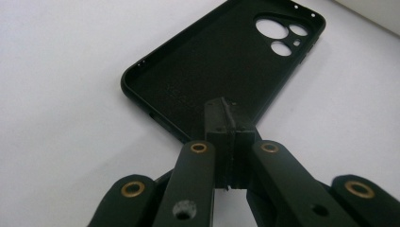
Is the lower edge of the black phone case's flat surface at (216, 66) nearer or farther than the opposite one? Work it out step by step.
Normal (right, down, forward): (0.13, -0.51, -0.85)
Result: nearer
